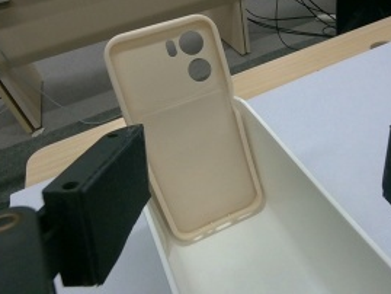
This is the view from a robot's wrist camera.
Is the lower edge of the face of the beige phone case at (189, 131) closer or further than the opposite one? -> further
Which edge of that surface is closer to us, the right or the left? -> left
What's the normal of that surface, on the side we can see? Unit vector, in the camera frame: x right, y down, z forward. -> (0.20, 0.28, -0.94)
